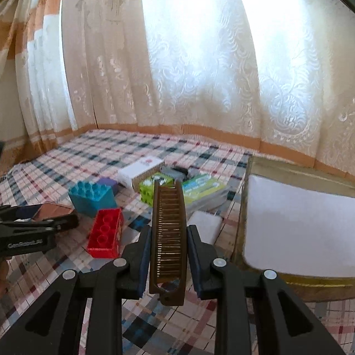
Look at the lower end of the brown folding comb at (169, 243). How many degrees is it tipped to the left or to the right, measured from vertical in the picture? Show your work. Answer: Ends: lower (169, 305); upper (169, 180)
Result: 0°
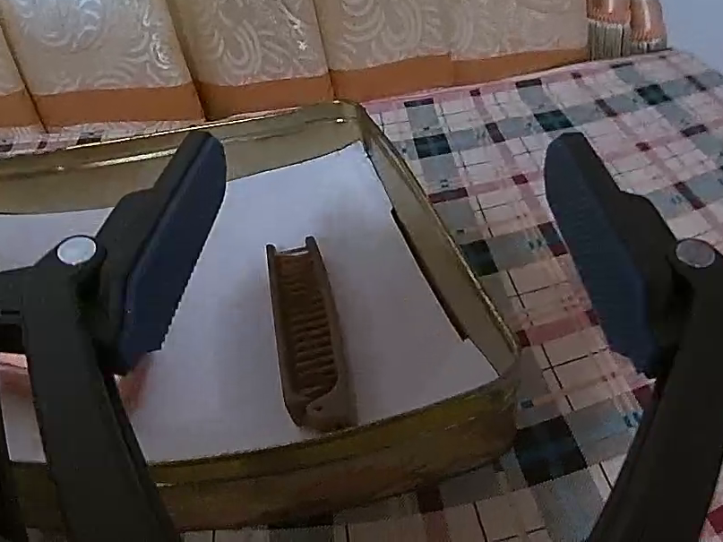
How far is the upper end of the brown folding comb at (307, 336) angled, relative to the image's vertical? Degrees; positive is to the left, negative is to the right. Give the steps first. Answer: Ends: upper (294, 238); lower (324, 431)
Result: 9
